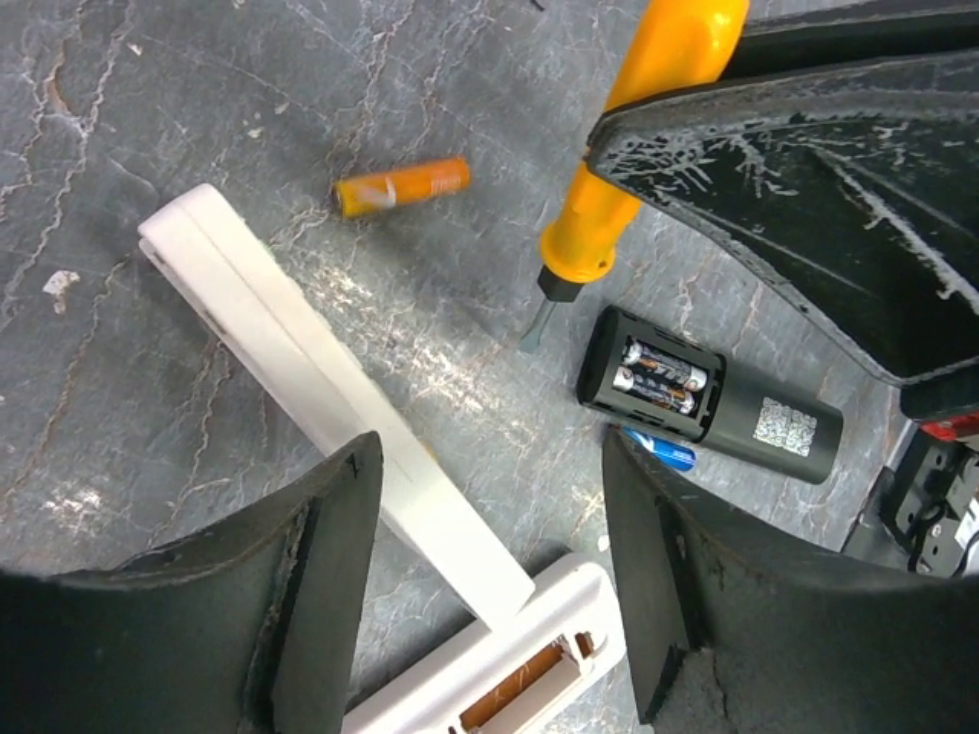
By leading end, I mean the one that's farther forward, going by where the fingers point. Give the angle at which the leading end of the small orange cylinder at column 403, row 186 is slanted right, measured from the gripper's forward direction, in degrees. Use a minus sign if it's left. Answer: 57
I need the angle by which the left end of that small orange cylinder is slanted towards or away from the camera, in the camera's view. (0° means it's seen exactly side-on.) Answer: 24 degrees towards
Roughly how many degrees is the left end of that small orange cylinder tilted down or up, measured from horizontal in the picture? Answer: 12 degrees down
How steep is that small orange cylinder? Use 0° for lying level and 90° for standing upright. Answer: 3 degrees
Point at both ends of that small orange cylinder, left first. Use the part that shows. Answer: column 337, row 200 and column 469, row 172
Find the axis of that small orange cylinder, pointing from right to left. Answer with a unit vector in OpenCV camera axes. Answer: [-0.83, 0.33, -0.45]
